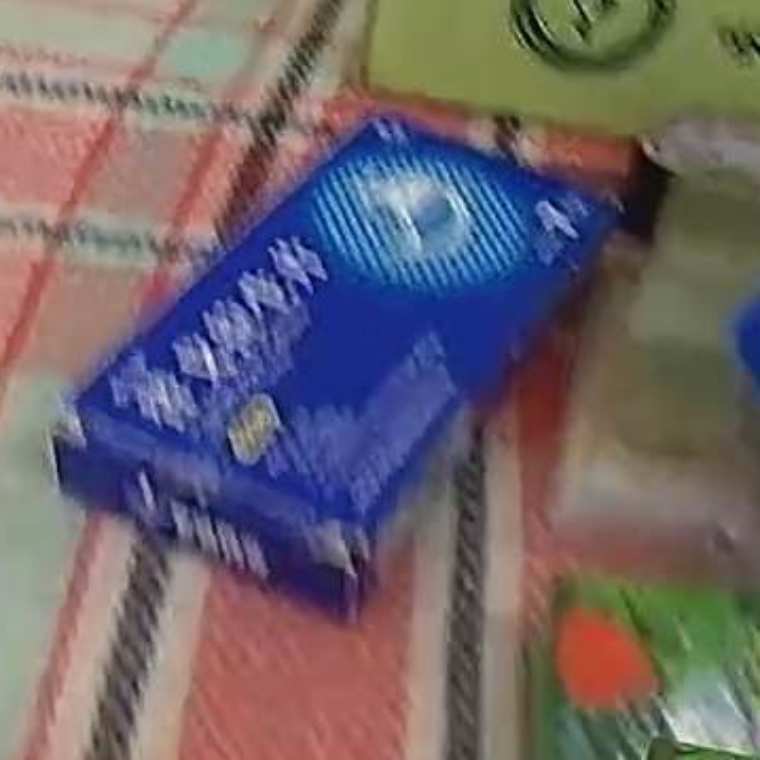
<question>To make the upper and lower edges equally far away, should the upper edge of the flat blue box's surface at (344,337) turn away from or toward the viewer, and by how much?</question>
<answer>Turn it 51° toward the viewer</answer>
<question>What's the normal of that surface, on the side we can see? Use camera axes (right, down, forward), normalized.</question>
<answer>x=0.12, y=-0.75, z=-0.65</answer>
